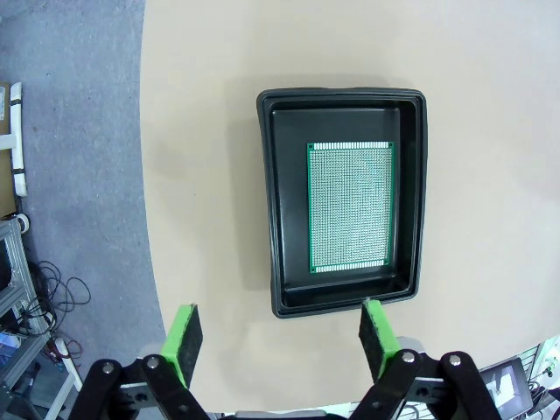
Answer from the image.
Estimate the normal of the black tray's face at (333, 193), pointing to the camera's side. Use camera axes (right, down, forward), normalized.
[0.10, 0.26, -0.96]
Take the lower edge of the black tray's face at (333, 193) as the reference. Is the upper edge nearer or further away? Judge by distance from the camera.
Nearer.
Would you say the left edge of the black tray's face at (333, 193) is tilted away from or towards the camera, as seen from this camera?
Towards.
